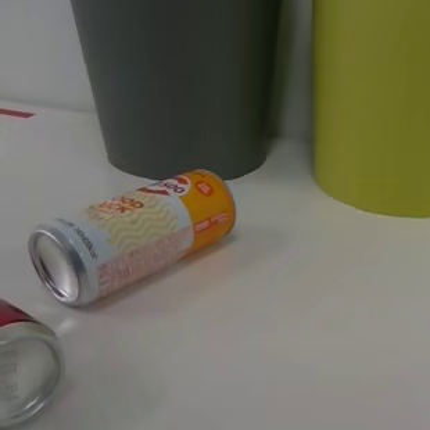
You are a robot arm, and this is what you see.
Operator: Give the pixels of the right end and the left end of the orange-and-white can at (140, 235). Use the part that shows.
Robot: (232, 195) and (41, 278)
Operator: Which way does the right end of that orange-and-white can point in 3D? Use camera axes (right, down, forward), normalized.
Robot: x=0.69, y=-0.32, z=0.65
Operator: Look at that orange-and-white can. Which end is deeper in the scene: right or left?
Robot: right
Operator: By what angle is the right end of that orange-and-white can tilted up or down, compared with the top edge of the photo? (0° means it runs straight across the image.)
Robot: up by 23 deg
